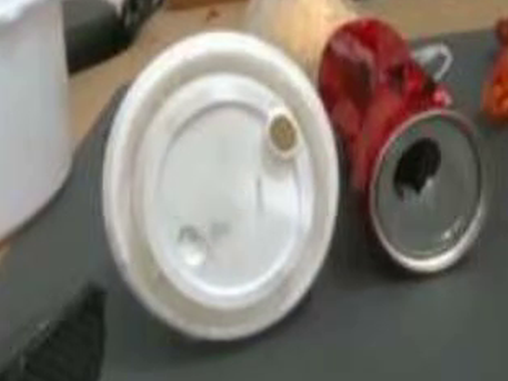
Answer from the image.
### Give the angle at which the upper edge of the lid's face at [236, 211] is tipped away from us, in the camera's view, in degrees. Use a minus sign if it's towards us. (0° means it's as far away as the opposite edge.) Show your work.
Normal (right, down, forward): x=0.12, y=0.06, z=-0.99
Result: -5

